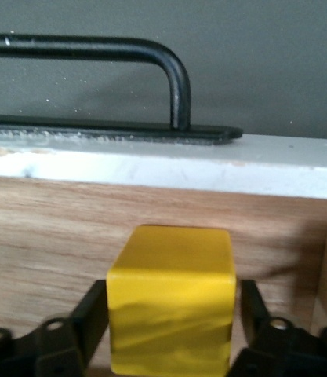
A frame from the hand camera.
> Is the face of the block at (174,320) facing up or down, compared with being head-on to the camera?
down
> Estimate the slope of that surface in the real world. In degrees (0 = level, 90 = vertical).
6 deg
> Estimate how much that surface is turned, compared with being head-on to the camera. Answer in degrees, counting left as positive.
4
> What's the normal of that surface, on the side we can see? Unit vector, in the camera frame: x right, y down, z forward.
[-0.10, 0.20, -0.97]
